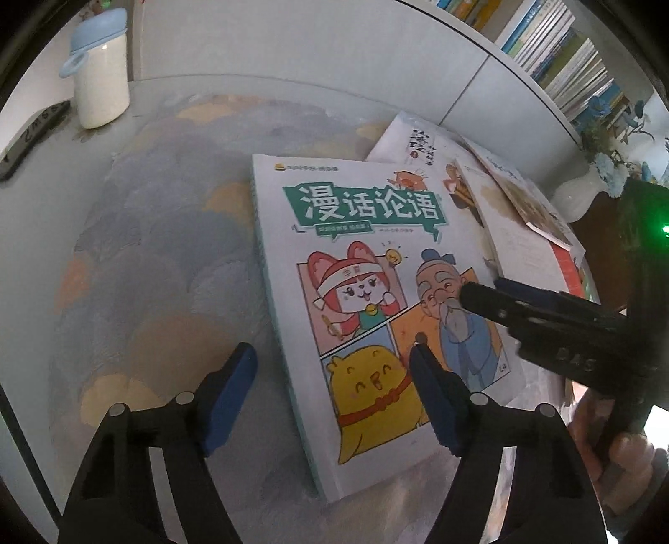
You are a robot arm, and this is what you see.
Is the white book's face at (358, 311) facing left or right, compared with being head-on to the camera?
right
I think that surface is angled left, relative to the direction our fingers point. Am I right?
no
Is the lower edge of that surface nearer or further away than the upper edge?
nearer
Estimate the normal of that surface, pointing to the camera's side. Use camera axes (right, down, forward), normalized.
x=0.29, y=-0.42, z=-0.86
